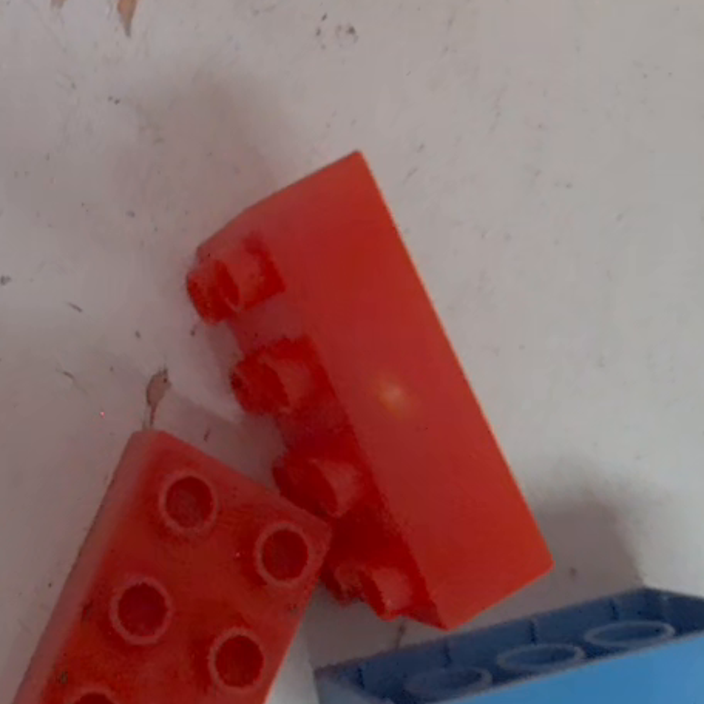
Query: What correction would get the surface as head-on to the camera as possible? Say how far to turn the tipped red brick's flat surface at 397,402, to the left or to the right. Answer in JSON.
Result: {"turn": "left", "degrees": 25}
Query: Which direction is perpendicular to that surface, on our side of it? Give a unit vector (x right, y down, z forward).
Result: (0.38, -0.08, -0.92)
